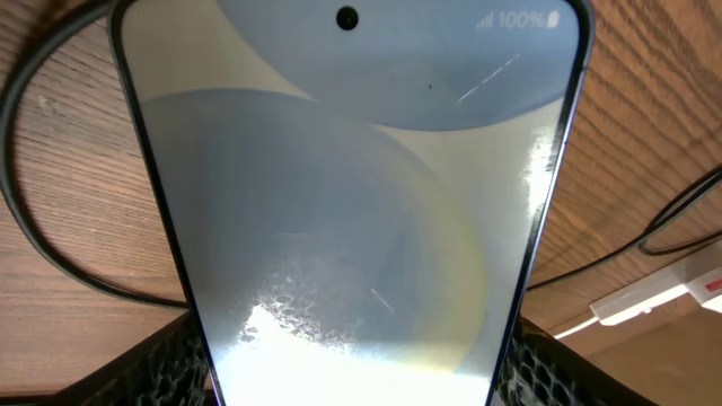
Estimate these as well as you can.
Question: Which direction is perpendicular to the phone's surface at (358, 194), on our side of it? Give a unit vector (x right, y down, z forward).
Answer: (-0.03, 0.45, -0.89)

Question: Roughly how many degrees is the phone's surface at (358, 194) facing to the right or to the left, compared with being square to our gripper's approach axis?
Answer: 1° left.

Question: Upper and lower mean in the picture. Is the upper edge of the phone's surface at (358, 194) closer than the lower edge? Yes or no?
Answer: Yes.

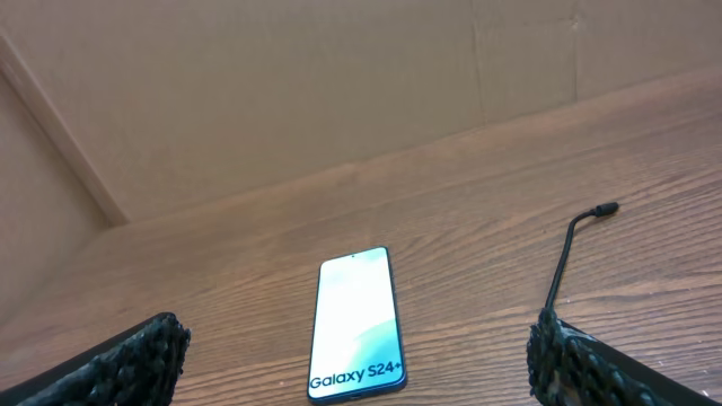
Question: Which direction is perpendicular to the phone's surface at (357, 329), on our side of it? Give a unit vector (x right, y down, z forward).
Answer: (-0.29, -0.82, -0.49)

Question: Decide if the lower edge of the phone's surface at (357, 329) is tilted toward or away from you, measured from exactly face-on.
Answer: Toward.

